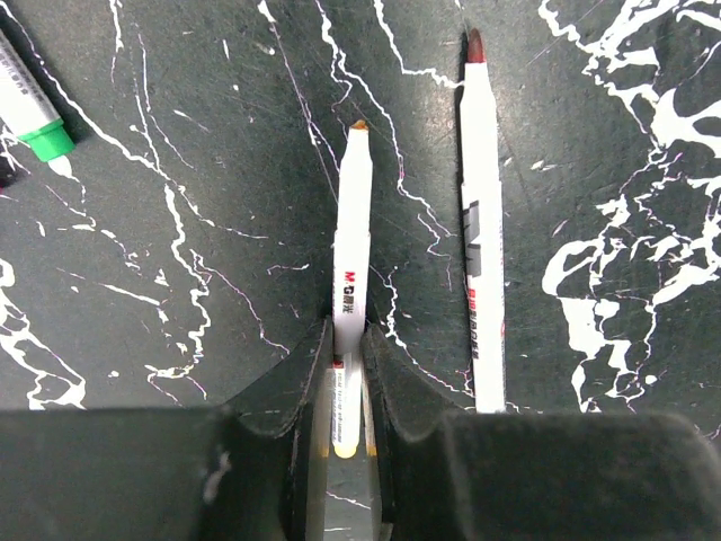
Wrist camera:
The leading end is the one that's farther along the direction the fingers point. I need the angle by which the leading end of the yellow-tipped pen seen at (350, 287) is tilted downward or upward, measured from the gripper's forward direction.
71 degrees upward
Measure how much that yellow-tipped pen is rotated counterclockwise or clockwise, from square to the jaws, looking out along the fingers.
2 degrees clockwise
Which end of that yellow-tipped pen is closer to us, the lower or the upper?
The upper end
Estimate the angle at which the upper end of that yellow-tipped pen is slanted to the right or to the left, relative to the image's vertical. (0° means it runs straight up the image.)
3 degrees to the right
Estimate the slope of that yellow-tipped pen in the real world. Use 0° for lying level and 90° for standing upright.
3 degrees
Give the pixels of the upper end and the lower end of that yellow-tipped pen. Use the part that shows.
(357, 120) and (342, 458)
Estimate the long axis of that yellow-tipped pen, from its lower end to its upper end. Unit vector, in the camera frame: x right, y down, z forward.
[0.05, -0.86, -0.51]
